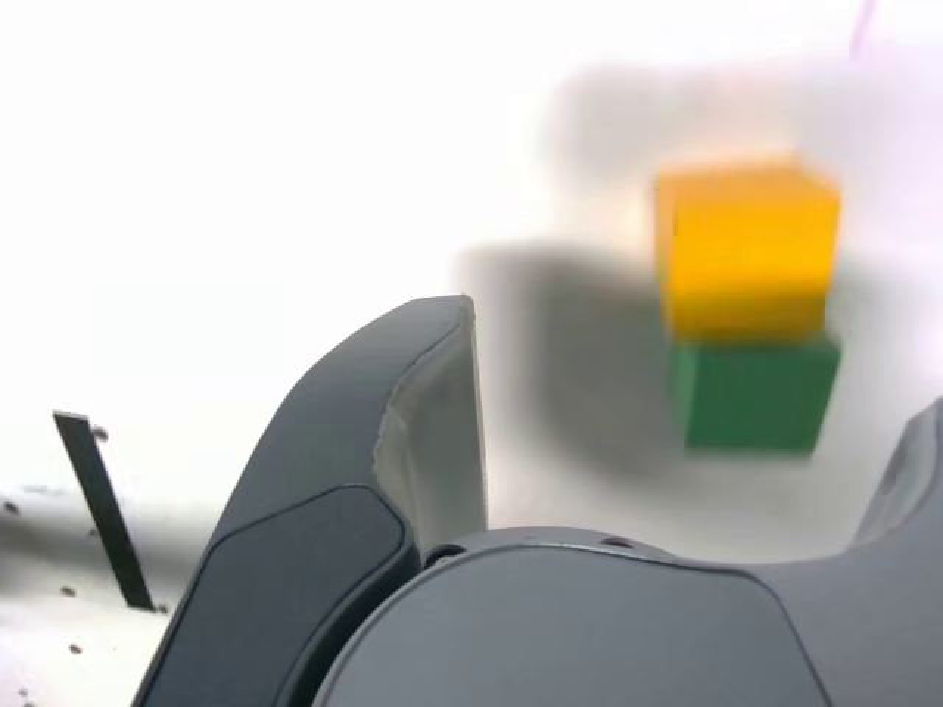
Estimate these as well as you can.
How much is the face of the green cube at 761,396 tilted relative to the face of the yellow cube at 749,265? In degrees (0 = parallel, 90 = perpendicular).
1°

